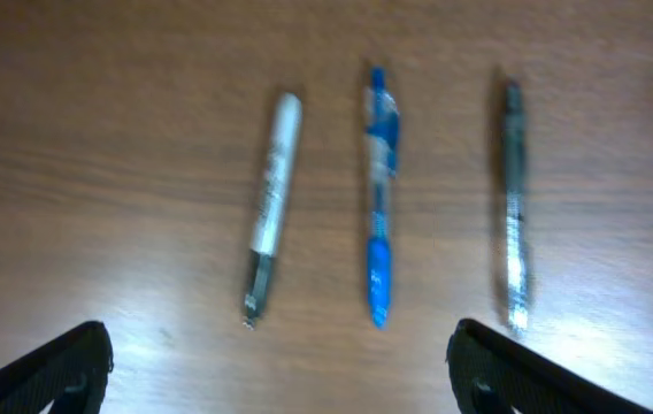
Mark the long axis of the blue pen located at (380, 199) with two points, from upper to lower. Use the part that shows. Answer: (383, 67) and (375, 327)
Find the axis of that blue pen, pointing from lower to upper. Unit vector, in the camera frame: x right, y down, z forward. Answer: [-0.01, -0.97, -0.26]
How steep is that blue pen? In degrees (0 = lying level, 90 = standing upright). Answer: 1°
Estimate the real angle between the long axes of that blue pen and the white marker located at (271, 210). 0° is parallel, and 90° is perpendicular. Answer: 12°
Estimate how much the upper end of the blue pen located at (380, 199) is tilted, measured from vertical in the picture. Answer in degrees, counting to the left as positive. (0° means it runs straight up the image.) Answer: -2
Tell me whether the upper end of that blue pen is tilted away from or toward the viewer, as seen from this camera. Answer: toward
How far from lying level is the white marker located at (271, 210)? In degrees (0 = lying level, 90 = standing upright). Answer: 2°
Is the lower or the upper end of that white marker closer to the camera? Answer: upper
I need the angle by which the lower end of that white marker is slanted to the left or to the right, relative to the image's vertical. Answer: 10° left
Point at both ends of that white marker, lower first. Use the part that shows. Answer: (251, 328) and (292, 94)
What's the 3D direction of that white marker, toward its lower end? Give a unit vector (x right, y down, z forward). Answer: [-0.20, 0.96, 0.21]
